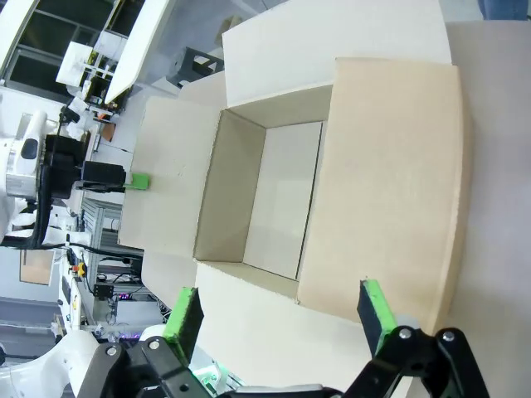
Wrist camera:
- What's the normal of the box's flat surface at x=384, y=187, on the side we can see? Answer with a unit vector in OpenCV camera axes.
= x=-0.45, y=-0.11, z=-0.89
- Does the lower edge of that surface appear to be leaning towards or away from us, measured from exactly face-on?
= Towards.
